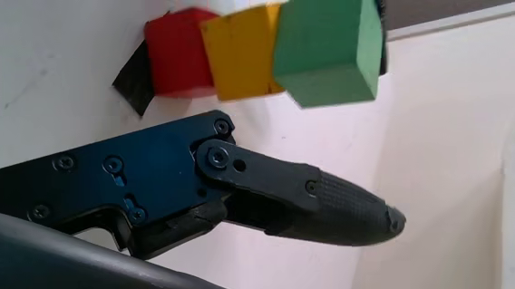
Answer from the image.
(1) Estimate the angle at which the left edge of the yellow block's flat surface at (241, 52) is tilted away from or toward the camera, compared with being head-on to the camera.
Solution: away from the camera by 26 degrees
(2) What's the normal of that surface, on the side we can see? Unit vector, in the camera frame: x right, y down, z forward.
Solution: x=-0.40, y=0.19, z=-0.90
